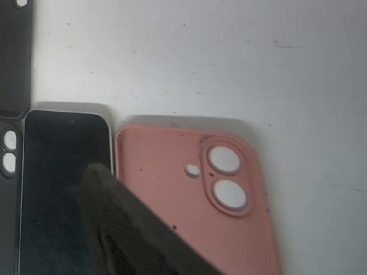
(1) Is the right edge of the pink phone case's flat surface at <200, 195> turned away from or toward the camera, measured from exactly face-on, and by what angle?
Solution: 3 degrees toward the camera
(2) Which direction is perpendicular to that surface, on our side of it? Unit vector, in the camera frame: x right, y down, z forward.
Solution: (-0.07, -0.07, -1.00)
